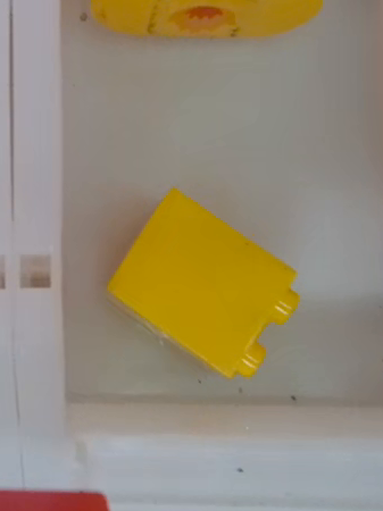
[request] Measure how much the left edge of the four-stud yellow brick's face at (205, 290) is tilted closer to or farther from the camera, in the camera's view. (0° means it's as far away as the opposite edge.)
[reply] 11 degrees closer
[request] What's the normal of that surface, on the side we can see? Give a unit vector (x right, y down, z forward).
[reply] x=0.17, y=-0.08, z=-0.98
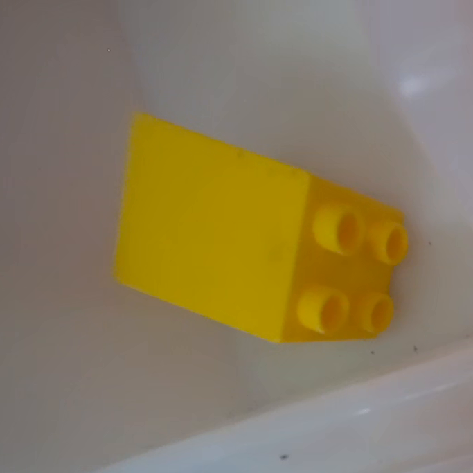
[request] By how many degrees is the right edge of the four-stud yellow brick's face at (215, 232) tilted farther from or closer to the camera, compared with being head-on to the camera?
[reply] 47 degrees closer
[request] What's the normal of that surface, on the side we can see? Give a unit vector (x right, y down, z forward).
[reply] x=-0.71, y=-0.08, z=-0.70
